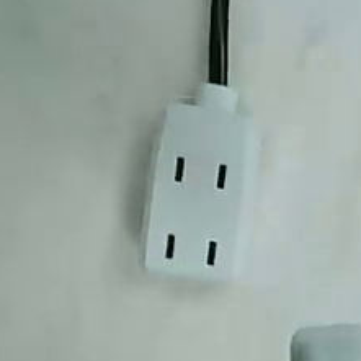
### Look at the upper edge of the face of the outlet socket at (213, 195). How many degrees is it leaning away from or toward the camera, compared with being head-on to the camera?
Away by 1 degree

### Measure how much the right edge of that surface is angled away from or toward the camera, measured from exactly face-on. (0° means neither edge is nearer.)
0 degrees

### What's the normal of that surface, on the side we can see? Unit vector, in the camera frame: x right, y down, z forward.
x=-0.05, y=-0.04, z=-1.00

